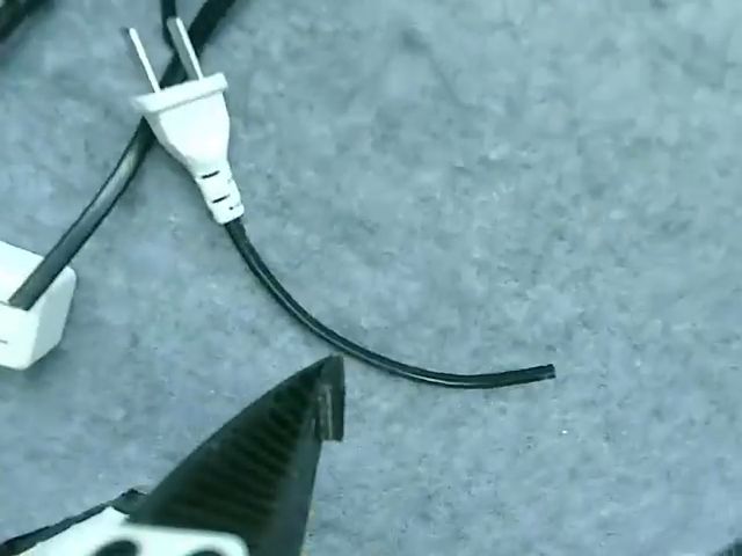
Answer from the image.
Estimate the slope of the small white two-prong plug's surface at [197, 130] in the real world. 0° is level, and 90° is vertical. 26 degrees
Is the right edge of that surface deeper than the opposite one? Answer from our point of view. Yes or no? yes
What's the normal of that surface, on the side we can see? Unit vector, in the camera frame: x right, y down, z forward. x=0.46, y=0.36, z=-0.81
